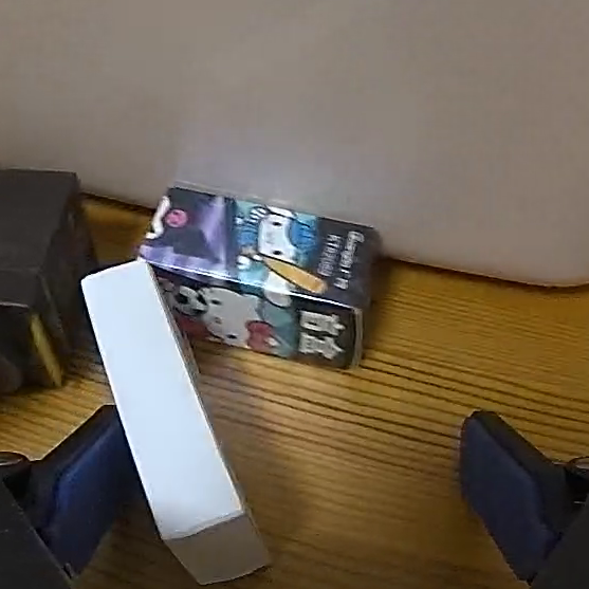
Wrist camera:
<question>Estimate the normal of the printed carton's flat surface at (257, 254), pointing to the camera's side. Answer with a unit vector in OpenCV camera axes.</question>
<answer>[0.01, -0.57, -0.82]</answer>
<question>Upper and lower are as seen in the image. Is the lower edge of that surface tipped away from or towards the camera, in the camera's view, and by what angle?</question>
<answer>38° towards</answer>
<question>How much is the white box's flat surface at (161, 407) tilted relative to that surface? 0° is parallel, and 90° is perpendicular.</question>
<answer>4°</answer>
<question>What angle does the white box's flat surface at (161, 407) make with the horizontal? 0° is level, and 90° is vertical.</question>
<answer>1°</answer>
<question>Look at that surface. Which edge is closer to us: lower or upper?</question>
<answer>Lower</answer>
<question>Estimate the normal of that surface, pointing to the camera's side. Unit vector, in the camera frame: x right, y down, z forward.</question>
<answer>[0.00, -0.62, -0.78]</answer>
